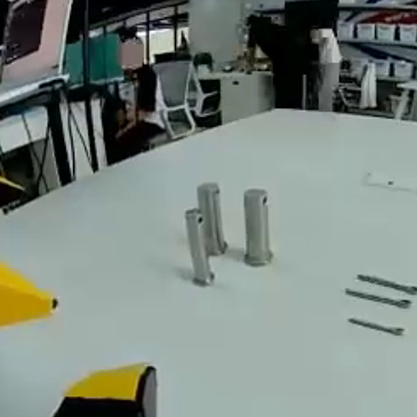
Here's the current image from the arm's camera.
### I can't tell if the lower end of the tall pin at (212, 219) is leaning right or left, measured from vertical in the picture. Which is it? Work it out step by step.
Ends: lower (217, 255); upper (207, 183)
Result: Right

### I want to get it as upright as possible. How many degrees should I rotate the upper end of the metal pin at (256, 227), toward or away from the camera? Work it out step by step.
Ends: upper (255, 190); lower (258, 265)
Axis, lower to upper (right, down, forward): (-0.09, -0.93, -0.36)
Up: (-0.09, -0.92, -0.39)
Result: Turn it 2 degrees toward the camera

